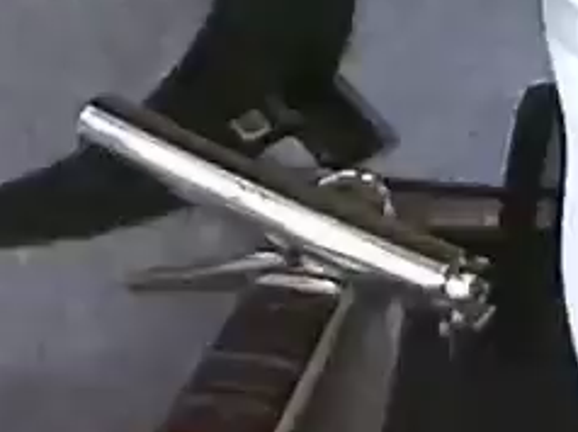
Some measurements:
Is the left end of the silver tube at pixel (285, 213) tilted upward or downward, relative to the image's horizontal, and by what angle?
25° up
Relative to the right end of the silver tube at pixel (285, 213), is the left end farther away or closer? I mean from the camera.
farther away
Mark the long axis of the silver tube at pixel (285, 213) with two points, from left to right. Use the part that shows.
(82, 109) and (493, 305)
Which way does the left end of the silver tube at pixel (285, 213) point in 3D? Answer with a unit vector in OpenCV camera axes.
x=-0.81, y=-0.42, z=0.42
